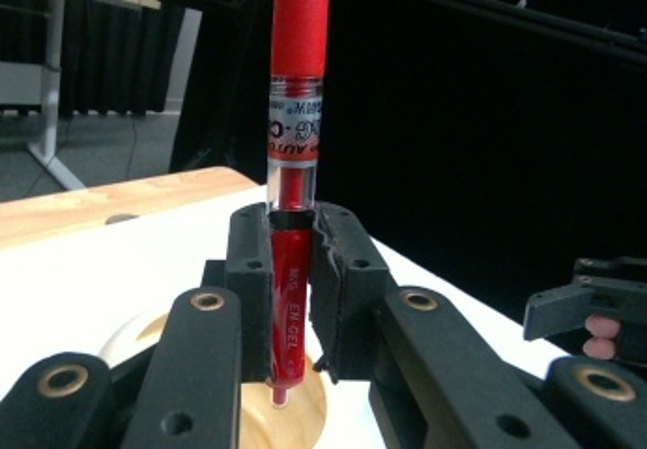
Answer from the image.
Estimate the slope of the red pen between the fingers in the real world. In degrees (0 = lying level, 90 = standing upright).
68 degrees

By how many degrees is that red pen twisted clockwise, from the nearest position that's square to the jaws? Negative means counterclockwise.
0

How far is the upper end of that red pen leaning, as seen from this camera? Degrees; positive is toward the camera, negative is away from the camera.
15

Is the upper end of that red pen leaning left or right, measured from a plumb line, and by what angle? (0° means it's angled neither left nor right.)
left by 19 degrees

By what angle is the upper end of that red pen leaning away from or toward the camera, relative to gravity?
away from the camera by 10 degrees

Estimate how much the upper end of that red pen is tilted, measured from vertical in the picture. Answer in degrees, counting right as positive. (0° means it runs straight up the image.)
2

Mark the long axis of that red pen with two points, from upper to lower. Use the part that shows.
x=297, y=0 and x=286, y=405

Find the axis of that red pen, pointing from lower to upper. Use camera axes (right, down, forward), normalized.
(0.05, -0.97, -0.25)

